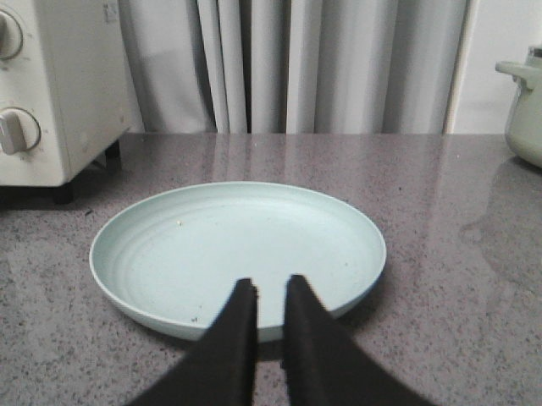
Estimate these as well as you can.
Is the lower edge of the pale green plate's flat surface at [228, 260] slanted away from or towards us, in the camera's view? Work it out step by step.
Normal (right, down, forward): x=0.02, y=-0.90, z=-0.43
Result: towards us
